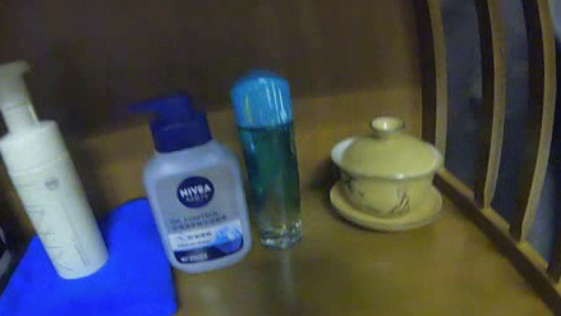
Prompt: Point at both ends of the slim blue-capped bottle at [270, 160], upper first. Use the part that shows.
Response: [254, 72] and [281, 250]

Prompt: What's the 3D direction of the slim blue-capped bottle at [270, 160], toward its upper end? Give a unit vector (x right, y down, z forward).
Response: [-0.09, -0.89, -0.44]

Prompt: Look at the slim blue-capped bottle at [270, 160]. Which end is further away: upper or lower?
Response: the lower end

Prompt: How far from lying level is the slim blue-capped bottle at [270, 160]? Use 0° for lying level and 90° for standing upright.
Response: 89°

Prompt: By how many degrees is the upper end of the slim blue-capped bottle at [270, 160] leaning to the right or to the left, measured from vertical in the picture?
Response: 9° to the left

